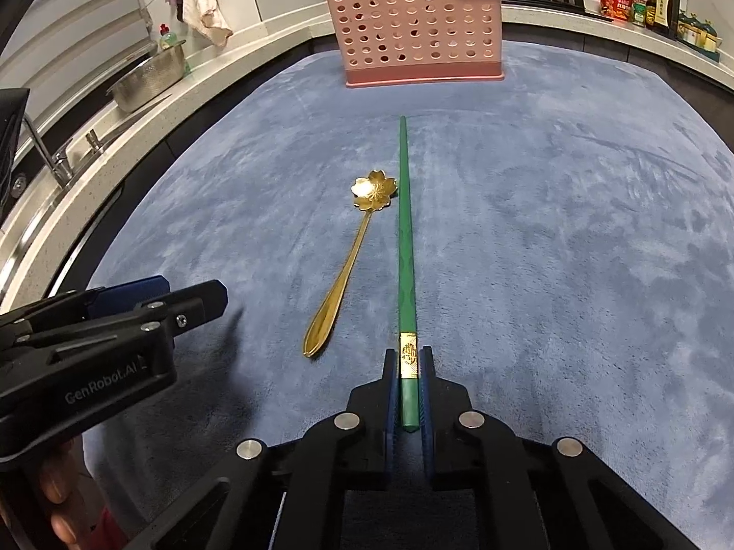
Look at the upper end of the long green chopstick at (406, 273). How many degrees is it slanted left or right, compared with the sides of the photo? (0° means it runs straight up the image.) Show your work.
Ends: upper (403, 116); lower (410, 431)
Result: 1 deg left

